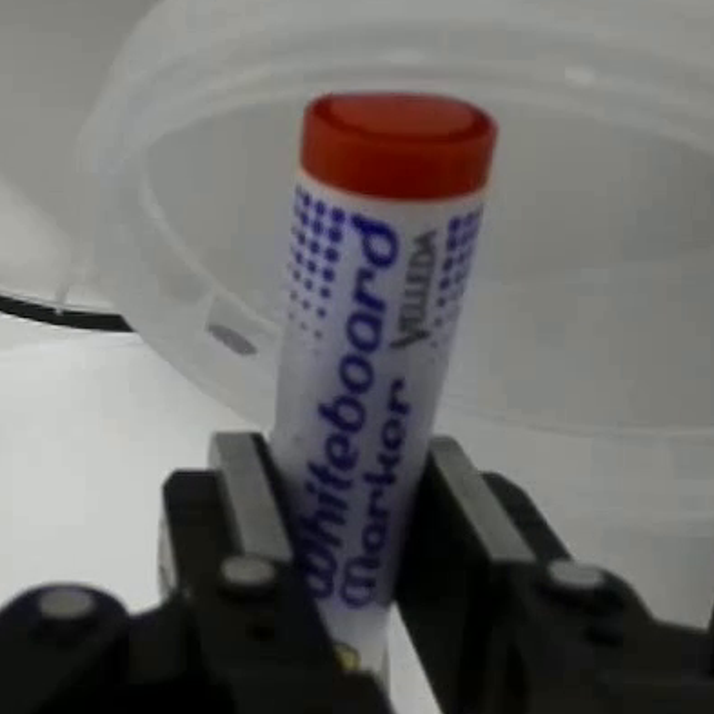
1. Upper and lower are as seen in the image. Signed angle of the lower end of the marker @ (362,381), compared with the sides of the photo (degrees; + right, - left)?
-7
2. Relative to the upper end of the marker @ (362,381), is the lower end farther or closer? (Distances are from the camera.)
Farther
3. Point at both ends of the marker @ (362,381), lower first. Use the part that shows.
(327,666) and (397,92)
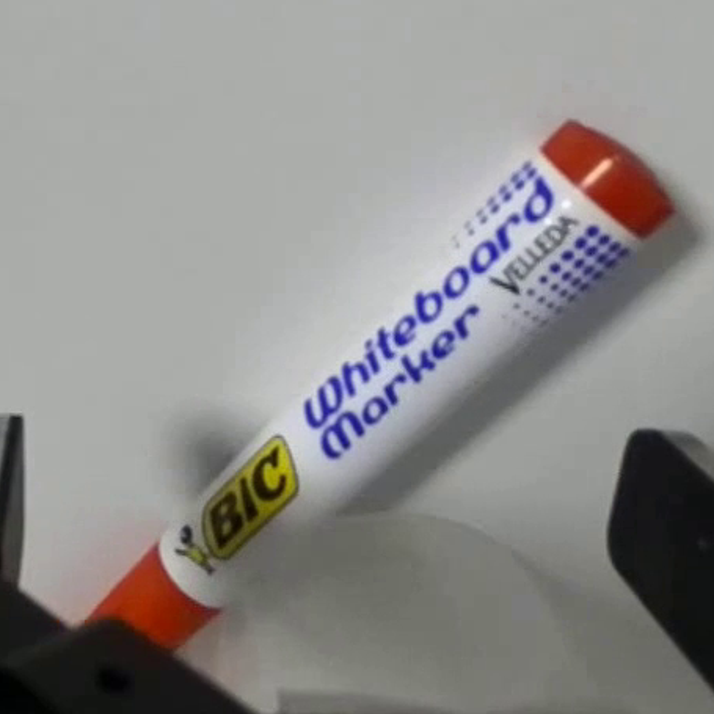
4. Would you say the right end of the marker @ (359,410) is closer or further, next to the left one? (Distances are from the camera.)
Closer
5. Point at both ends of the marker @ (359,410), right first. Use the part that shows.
(636,158) and (109,638)
